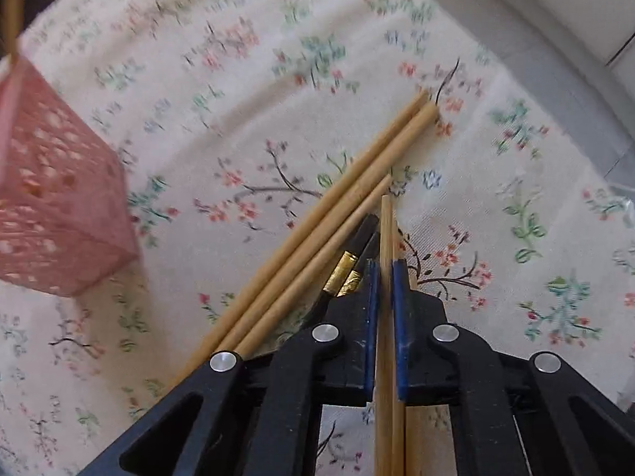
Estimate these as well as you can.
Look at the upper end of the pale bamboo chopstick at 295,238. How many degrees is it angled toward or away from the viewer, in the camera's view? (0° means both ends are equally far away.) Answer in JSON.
{"direction": "away", "degrees": 6}
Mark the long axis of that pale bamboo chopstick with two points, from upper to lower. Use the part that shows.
426,93 and 175,386
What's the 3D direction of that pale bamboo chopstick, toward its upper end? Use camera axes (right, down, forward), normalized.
x=0.65, y=-0.75, z=0.11
